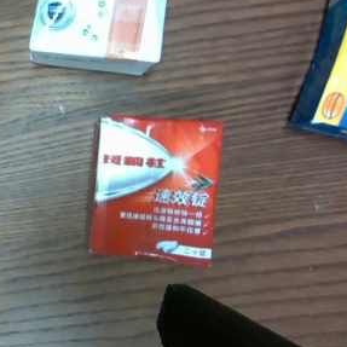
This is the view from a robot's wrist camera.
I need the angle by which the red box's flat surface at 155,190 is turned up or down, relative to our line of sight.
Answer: 6° down
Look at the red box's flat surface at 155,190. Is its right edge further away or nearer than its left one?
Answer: Further away
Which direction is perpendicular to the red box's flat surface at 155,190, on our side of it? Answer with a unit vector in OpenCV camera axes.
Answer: [0.25, 0.06, -0.97]
